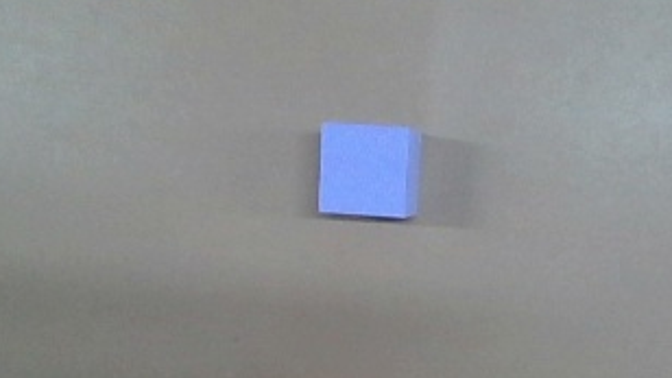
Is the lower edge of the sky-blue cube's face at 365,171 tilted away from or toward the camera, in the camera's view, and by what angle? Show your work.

Normal (right, down, forward): x=-0.26, y=0.02, z=-0.97
Result: 0°.

